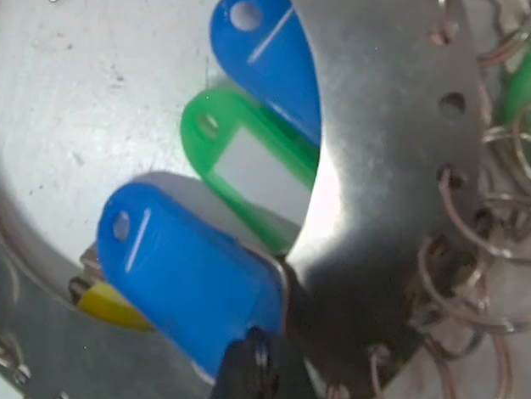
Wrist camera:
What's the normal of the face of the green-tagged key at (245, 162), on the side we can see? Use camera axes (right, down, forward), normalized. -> [-0.30, 0.38, -0.88]
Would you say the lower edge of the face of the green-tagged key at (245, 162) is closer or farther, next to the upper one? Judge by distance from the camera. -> Farther
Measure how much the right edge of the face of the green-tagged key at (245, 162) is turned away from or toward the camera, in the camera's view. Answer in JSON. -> {"direction": "toward", "degrees": 20}
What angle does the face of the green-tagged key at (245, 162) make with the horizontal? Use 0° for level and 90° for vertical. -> 5°
